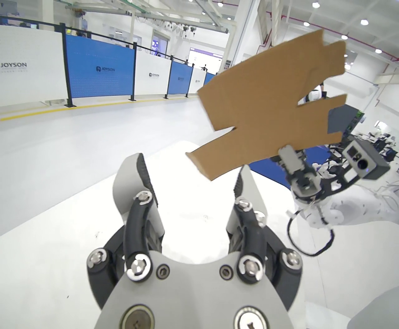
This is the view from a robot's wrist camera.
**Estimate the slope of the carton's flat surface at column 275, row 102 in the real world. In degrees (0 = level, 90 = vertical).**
82°

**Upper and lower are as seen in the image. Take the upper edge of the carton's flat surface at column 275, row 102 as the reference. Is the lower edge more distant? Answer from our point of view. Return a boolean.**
True

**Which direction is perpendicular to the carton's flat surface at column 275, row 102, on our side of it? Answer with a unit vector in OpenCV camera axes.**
(-0.07, 0.64, -0.76)

